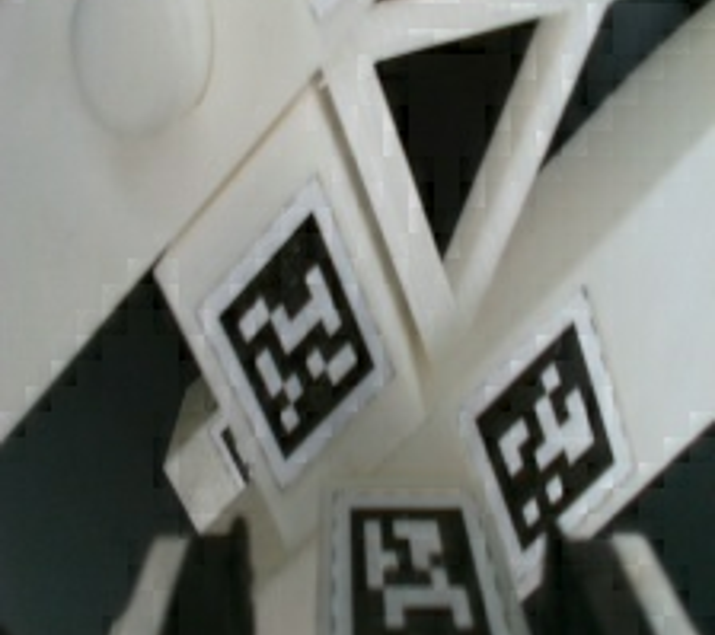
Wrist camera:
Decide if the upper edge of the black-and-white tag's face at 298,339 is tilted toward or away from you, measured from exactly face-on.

toward

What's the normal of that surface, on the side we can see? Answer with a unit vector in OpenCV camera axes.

[0.02, 0.38, -0.93]

